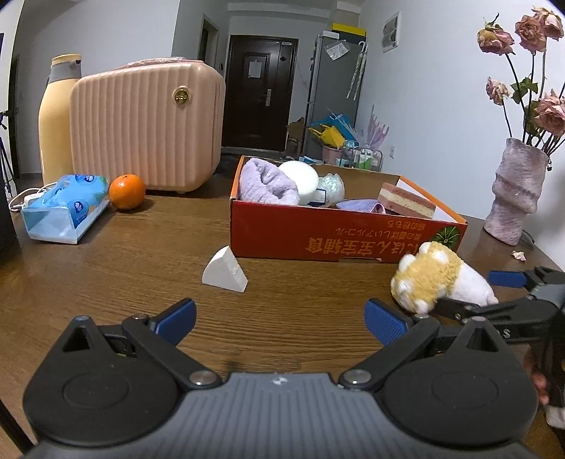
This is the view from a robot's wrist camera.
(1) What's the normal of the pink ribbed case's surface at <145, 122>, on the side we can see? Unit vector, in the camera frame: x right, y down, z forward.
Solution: [0.02, 0.46, -0.89]
